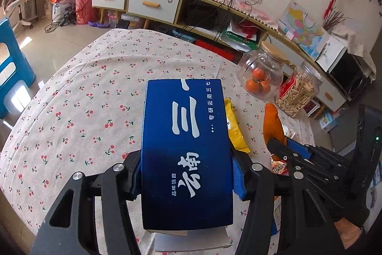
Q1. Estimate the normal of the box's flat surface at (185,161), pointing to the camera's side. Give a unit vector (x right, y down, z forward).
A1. [0.10, -0.26, -0.96]

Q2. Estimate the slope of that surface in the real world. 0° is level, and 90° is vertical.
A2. 18°

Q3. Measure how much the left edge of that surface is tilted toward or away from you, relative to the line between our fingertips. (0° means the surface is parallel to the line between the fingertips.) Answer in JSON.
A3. {"direction": "toward", "degrees": 4}

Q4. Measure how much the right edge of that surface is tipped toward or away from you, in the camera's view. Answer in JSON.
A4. {"direction": "away", "degrees": 3}

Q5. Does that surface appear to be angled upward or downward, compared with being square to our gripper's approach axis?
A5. up

